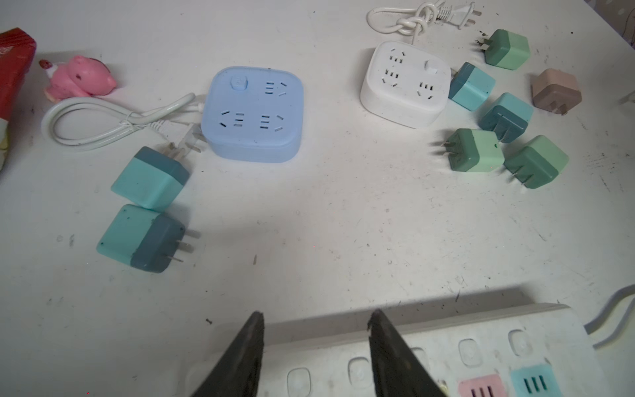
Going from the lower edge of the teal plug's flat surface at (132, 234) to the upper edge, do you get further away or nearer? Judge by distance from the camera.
Further away
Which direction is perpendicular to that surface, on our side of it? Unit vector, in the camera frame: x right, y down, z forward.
[0.05, -0.37, -0.93]
